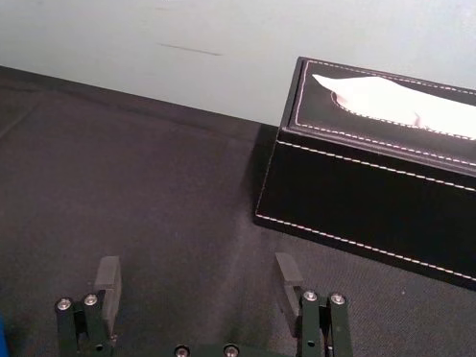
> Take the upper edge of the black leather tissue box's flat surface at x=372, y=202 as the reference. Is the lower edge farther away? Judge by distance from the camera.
yes
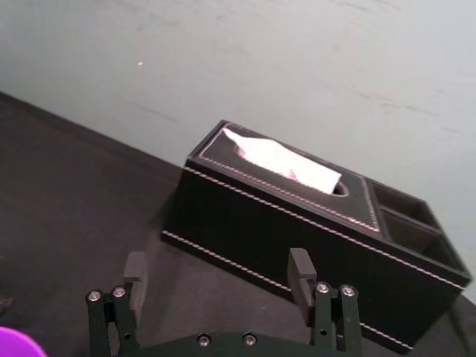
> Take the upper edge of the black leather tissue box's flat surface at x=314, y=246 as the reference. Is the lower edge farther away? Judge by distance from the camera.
yes
